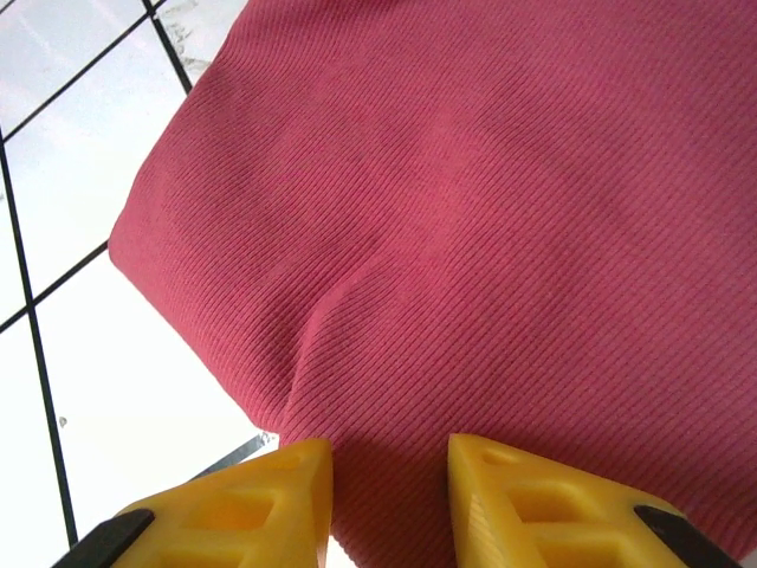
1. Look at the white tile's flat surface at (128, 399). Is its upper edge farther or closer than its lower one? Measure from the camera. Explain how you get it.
Normal (right, down, forward): x=-0.36, y=-0.28, z=-0.89
Result: farther
